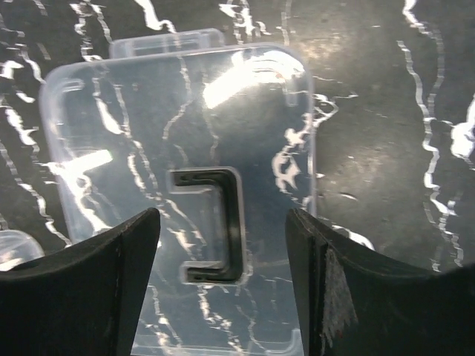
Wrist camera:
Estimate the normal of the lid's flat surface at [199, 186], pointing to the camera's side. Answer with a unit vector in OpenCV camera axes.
[-0.14, 0.26, -0.95]
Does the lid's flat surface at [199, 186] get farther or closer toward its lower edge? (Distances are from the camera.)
farther
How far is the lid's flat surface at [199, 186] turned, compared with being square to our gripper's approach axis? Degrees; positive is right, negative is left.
-12
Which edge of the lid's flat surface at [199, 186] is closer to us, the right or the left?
the right edge
